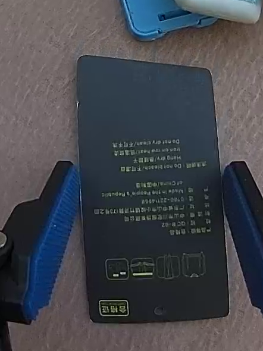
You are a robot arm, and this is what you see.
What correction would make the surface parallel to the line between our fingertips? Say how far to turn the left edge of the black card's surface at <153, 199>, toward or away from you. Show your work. Normal (right, down, forward): x=-0.05, y=-0.02, z=-1.00
Line between the fingertips: x=1.00, y=0.01, z=-0.04
Result: 0°
